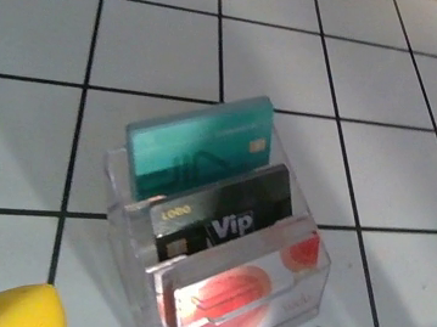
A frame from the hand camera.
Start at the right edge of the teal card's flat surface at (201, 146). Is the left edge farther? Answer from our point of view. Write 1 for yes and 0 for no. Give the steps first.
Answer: Normal (right, down, forward): (0.43, 0.50, -0.75)
Result: 0
